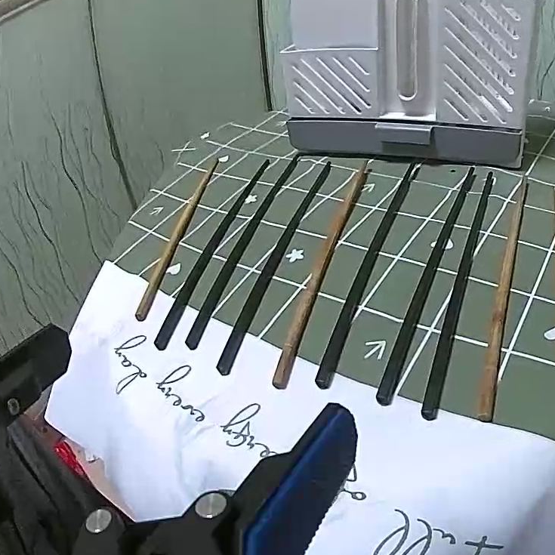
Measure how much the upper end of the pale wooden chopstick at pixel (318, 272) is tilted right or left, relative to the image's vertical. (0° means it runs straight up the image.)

right by 22°

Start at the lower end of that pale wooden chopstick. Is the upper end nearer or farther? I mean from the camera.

farther

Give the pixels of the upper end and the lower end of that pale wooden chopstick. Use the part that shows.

(367, 160) and (278, 388)

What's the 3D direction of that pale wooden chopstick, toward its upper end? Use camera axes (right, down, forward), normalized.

[0.34, -0.69, 0.64]

